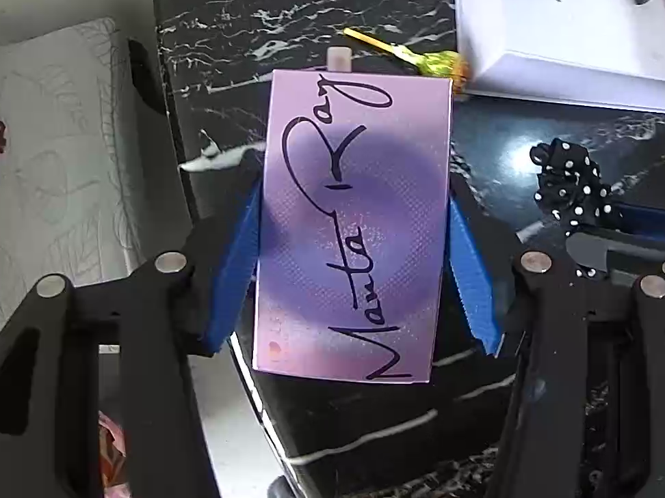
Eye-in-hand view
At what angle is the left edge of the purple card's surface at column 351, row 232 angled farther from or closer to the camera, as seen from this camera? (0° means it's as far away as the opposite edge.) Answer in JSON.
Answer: {"direction": "farther", "degrees": 1}
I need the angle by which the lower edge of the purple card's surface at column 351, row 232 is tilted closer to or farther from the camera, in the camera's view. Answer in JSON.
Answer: {"direction": "farther", "degrees": 7}
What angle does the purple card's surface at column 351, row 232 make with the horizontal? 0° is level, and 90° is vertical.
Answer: 10°
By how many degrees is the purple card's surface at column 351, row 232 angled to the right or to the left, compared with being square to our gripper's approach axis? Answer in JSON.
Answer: {"direction": "left", "degrees": 3}
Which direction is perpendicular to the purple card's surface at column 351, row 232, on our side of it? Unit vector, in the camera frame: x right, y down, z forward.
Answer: (-0.07, 0.16, -0.99)
